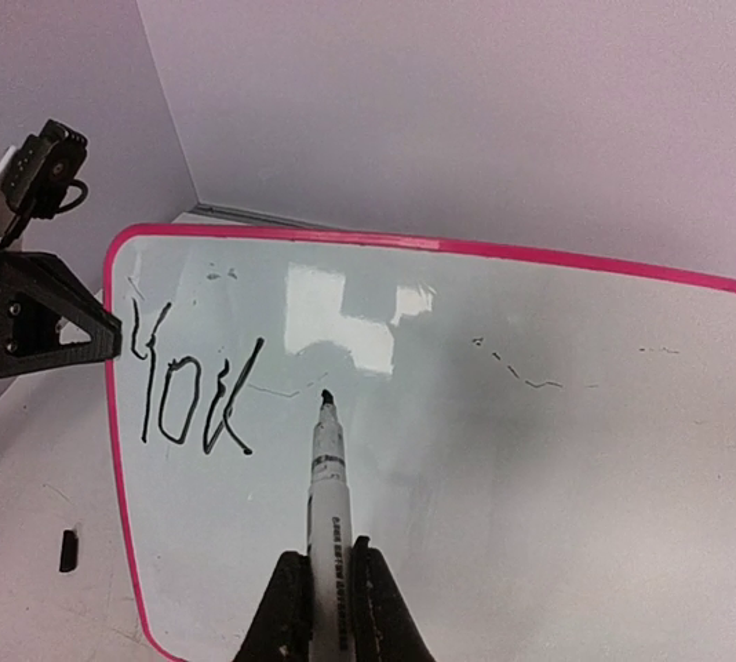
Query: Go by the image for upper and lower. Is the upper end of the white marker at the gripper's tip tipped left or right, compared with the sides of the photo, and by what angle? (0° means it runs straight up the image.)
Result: 2° left.
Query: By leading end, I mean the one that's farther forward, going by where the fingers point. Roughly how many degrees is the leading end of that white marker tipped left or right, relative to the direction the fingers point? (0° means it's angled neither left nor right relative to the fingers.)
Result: 1° left.
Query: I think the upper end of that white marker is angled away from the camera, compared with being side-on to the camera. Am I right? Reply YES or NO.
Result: YES
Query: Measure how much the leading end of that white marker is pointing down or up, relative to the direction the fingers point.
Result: 3° up.
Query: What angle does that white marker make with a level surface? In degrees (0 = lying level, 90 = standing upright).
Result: 18°.
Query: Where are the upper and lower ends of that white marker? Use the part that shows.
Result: x=325, y=390 and x=333, y=661
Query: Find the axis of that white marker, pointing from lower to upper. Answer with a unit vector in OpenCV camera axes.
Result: (-0.10, -0.48, 0.87)
